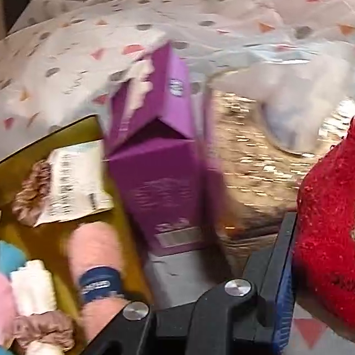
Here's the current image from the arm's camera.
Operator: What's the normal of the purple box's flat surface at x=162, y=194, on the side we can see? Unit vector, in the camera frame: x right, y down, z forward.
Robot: x=0.08, y=0.70, z=-0.71
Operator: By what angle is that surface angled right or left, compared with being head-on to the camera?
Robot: right by 5°
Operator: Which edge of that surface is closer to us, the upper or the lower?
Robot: upper
